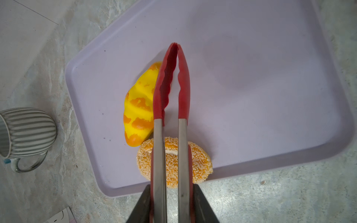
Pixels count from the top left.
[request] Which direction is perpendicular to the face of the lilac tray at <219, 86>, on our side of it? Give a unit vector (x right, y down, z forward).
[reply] (-0.29, 0.04, -0.96)
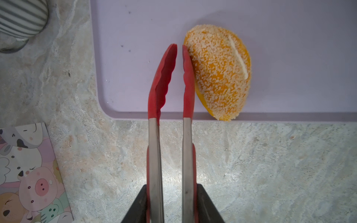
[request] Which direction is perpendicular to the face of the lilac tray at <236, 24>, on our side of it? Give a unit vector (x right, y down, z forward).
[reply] (-0.16, 0.07, -0.98)
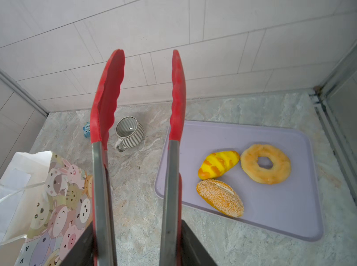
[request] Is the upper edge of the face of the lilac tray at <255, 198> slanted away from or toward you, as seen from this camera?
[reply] away
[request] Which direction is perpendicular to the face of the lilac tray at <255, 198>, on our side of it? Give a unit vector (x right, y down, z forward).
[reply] (-0.06, -0.53, -0.84)
